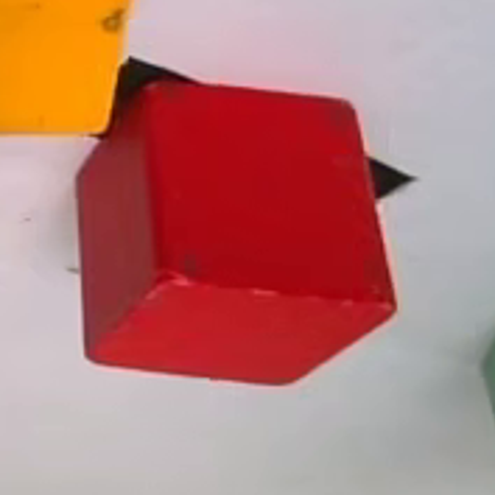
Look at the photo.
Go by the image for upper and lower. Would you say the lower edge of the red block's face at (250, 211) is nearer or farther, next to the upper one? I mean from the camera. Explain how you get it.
Normal (right, down, forward): x=0.41, y=-0.42, z=-0.81
Result: Nearer.
